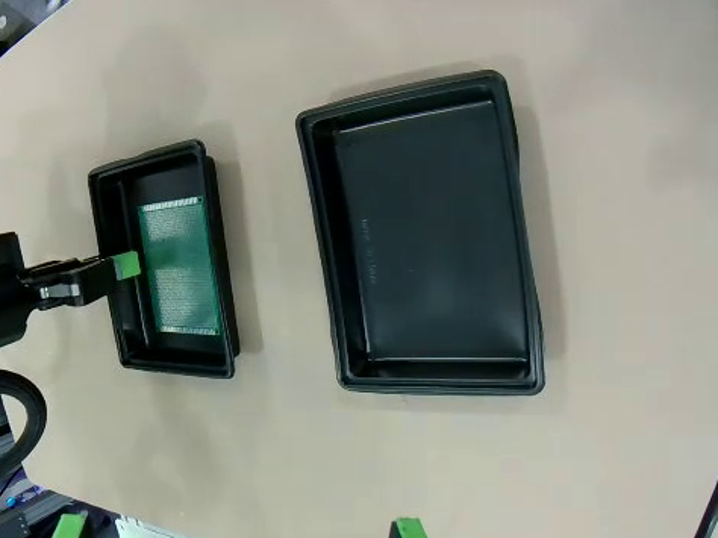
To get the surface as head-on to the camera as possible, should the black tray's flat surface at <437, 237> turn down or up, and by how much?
turn it up by 5 degrees
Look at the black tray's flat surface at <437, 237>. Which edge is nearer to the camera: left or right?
the right edge
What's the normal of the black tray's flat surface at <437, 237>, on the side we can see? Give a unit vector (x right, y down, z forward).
[-0.41, 0.14, -0.90]
